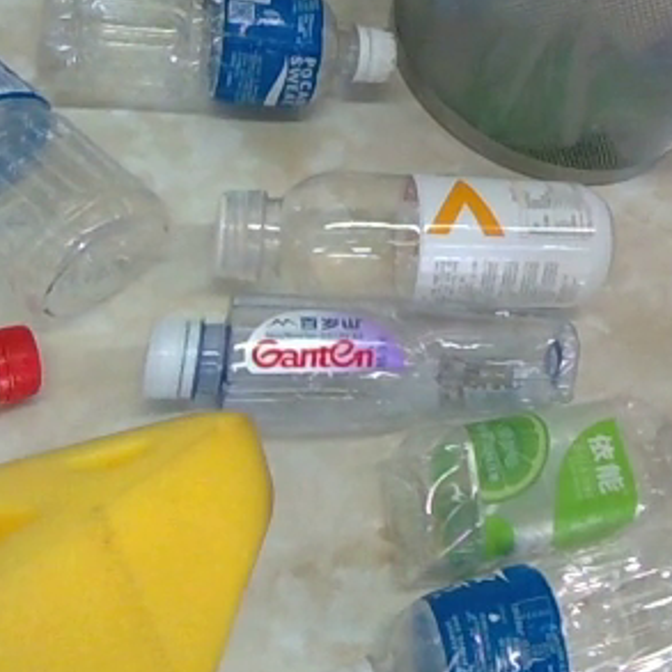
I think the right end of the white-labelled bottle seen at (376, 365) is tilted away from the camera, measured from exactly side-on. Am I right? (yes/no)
yes
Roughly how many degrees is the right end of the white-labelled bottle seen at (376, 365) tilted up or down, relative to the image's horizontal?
0 degrees
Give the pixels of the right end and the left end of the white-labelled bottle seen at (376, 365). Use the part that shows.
(578, 365) and (145, 364)
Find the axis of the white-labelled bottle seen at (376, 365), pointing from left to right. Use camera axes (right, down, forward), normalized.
(0.98, 0.06, 0.21)
